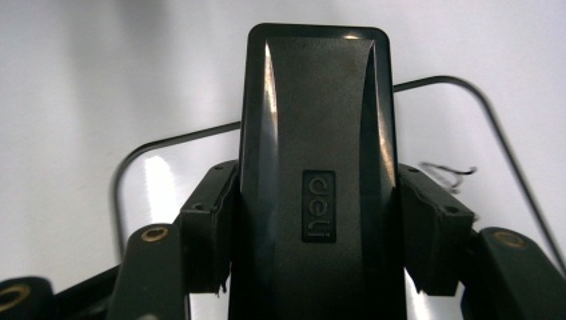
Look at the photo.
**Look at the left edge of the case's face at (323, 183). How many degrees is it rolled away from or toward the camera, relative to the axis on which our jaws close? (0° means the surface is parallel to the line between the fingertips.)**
1 degree away from the camera

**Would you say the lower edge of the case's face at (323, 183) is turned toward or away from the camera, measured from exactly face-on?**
Toward the camera

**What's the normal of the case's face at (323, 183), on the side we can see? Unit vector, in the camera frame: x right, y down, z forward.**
(-0.01, -0.23, -0.97)

